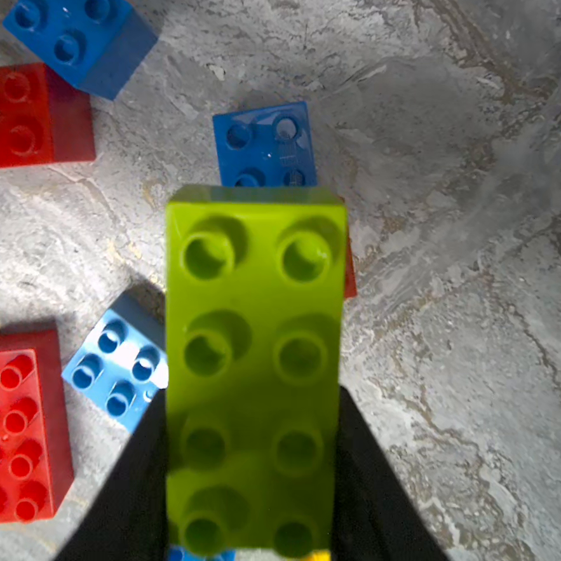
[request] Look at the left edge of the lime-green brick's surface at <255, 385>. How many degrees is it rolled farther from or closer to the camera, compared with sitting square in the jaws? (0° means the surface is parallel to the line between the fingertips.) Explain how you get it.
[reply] Normal (right, down, forward): [0.05, 0.30, -0.95]
Line between the fingertips: [1.00, 0.00, 0.06]
Result: 0 degrees
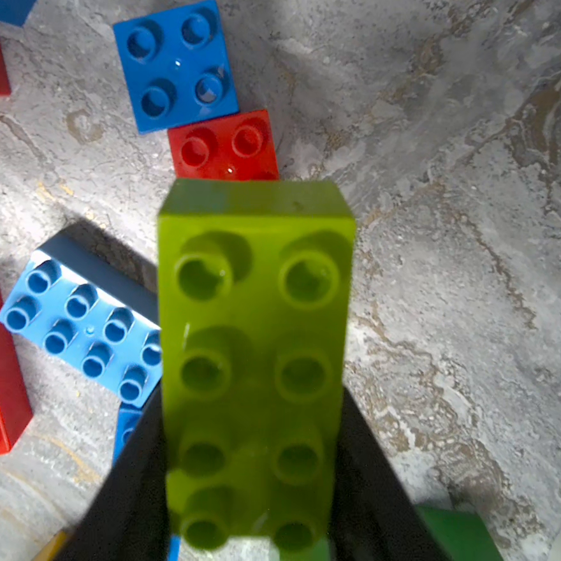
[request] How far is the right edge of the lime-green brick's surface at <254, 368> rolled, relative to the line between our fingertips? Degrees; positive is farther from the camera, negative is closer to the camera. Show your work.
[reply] Normal (right, down, forward): [0.06, 0.44, -0.90]
Line between the fingertips: [1.00, 0.00, 0.06]
Result: 0
